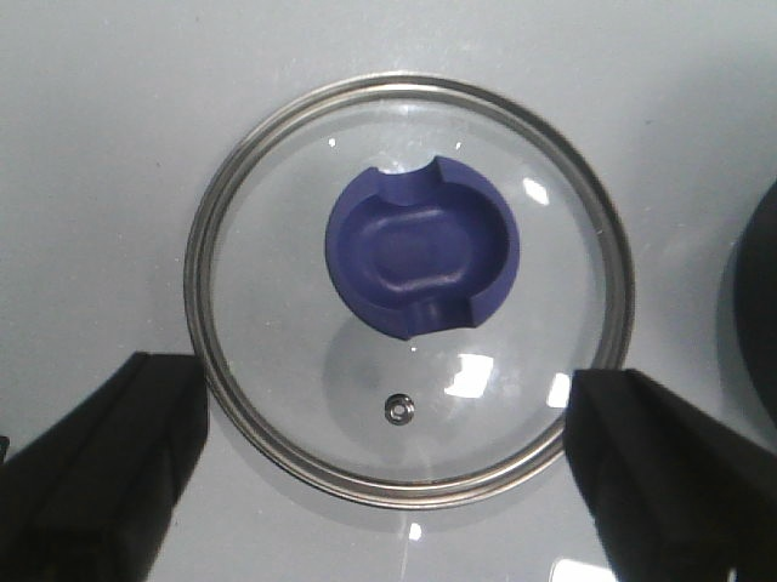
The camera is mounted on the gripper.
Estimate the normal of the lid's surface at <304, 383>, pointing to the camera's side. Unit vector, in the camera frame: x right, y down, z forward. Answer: x=0.02, y=-0.18, z=-0.98
